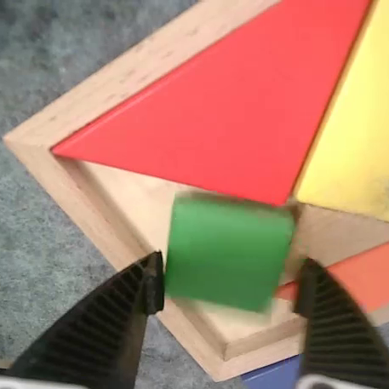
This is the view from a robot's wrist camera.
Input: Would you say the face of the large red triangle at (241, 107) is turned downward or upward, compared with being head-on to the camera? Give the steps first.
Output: Normal (right, down, forward): [-0.01, 0.42, -0.91]
Result: Down
